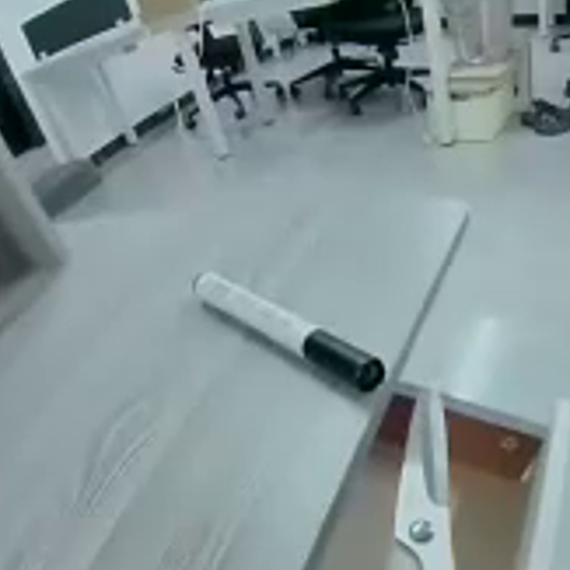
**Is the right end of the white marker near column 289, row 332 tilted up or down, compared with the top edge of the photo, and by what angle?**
Down by 29 degrees

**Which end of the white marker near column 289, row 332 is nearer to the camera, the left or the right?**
Right

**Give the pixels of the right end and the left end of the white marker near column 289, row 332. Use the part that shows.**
column 381, row 382 and column 194, row 280

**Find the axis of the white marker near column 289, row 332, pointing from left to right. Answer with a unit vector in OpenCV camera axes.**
x=0.58, y=0.27, z=-0.77

